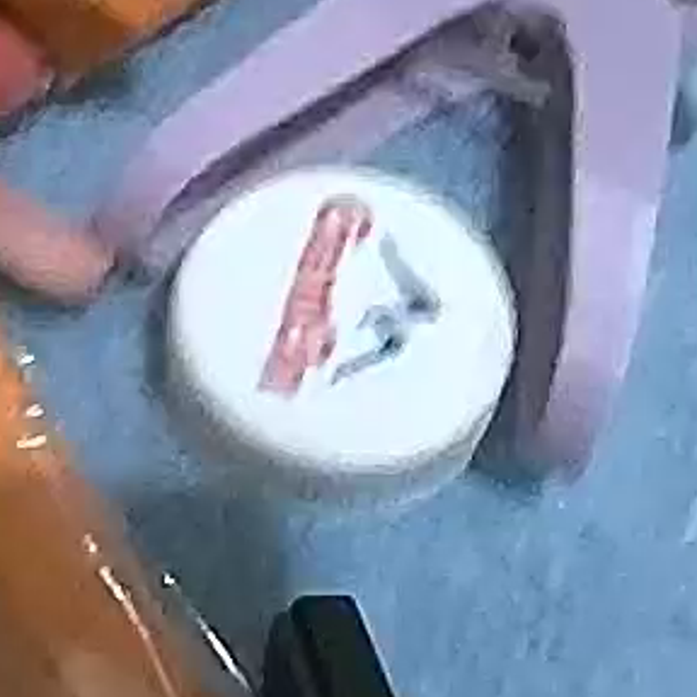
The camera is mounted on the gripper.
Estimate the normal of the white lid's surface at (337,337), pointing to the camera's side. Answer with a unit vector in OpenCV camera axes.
(0.10, -0.43, -0.90)
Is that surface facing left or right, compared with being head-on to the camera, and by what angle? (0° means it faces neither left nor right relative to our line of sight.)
right by 6°
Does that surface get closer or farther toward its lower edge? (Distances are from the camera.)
closer
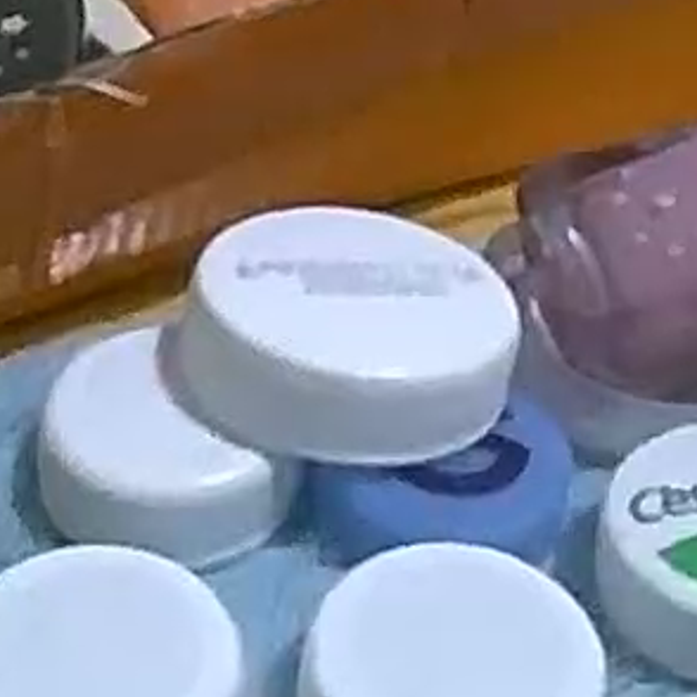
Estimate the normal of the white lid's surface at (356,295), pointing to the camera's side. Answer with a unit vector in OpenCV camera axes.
(0.20, -0.76, -0.62)
